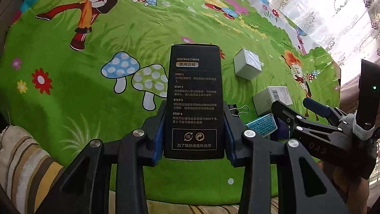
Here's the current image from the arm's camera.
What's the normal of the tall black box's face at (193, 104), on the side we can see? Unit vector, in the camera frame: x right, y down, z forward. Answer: (0.07, -0.20, -0.98)
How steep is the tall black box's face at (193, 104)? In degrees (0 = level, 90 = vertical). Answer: 20 degrees
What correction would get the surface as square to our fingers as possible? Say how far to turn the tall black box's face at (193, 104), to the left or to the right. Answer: turn it 6 degrees left
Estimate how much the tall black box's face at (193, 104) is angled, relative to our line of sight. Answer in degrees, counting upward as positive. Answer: 12
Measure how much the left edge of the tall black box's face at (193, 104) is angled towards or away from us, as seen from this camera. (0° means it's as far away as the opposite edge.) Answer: 6 degrees towards
